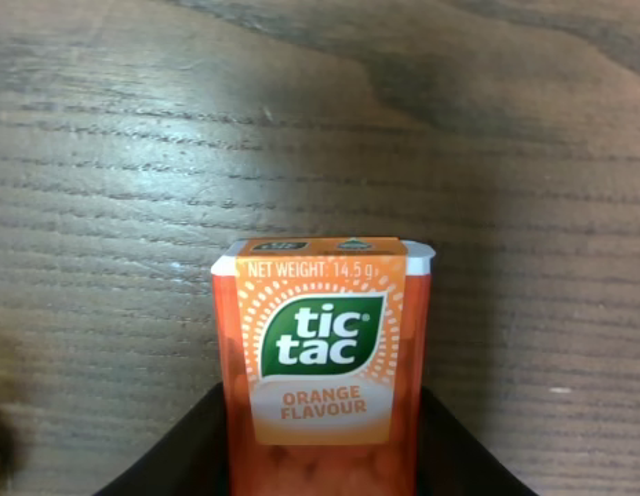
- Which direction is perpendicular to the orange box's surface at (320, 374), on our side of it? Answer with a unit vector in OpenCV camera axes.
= [0.00, 0.17, -0.98]
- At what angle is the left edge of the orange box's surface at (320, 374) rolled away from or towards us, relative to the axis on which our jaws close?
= Towards us by 3°.
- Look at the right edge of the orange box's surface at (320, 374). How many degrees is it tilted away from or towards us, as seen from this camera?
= 0°.
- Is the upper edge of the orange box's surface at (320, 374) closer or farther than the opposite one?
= Closer.
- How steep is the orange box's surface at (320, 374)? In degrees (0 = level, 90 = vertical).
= 4°.
